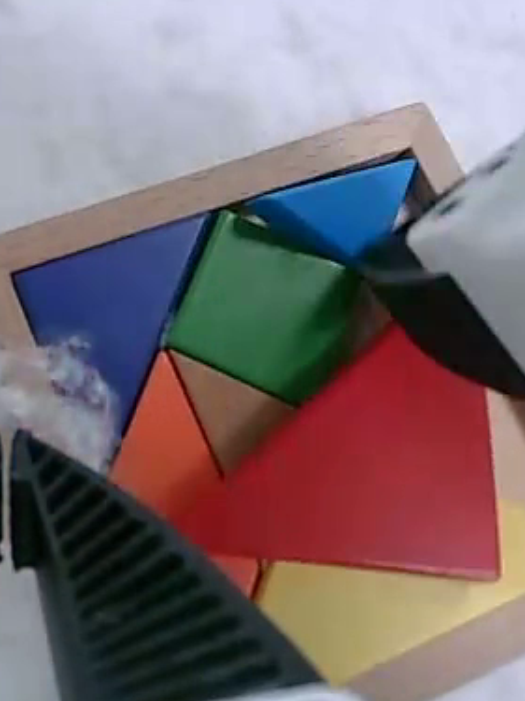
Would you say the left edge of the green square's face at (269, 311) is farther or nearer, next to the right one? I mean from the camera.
Nearer

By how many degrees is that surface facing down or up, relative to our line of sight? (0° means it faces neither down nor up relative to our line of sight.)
18° up

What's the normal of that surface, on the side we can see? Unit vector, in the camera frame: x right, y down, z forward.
x=0.34, y=-0.25, z=-0.91

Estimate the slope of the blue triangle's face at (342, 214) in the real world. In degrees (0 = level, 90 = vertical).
2°

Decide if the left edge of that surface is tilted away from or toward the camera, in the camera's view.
Toward the camera

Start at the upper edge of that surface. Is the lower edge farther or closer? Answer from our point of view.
Closer

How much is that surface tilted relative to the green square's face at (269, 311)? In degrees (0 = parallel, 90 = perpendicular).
2°

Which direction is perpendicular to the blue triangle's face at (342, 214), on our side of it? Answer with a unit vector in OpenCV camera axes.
x=0.34, y=-0.28, z=-0.90

